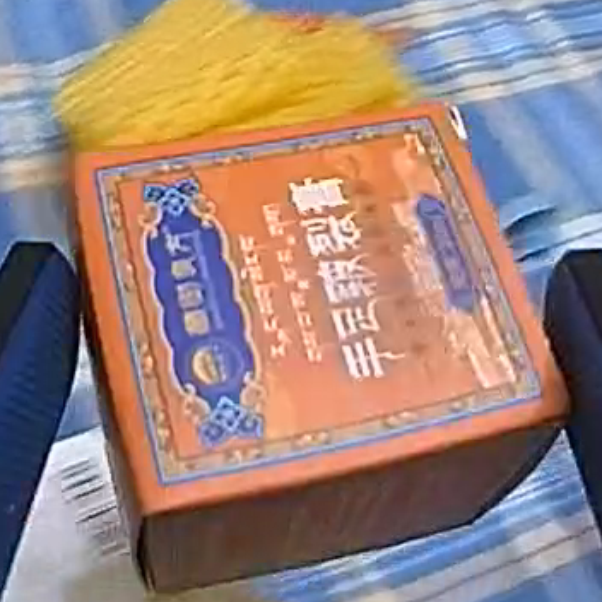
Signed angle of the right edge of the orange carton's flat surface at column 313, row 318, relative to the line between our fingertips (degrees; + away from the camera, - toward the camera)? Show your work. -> Normal (right, down, forward): x=0.09, y=-0.37, z=-0.92
Line between the fingertips: x=1.00, y=0.01, z=-0.01
Result: 5
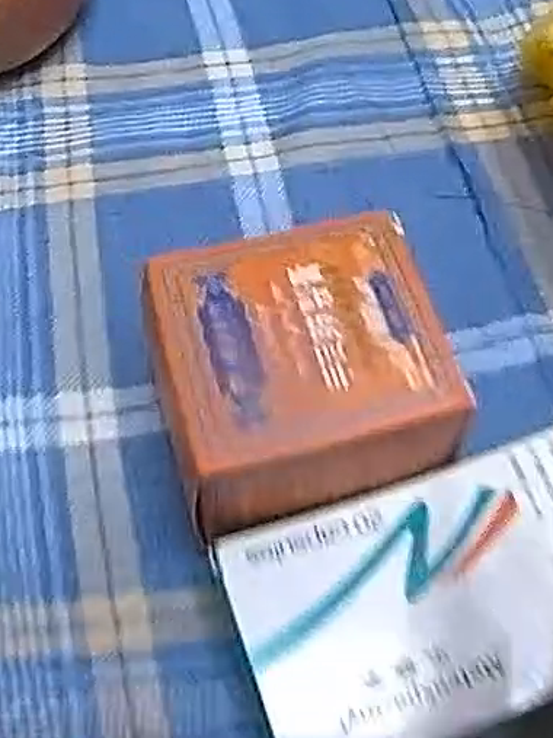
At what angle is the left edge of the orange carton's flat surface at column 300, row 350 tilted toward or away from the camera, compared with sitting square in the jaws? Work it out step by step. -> Normal (right, down, forward): x=0.01, y=-0.45, z=-0.89
Line between the fingertips: x=1.00, y=-0.01, z=0.09
Result: 4 degrees away from the camera
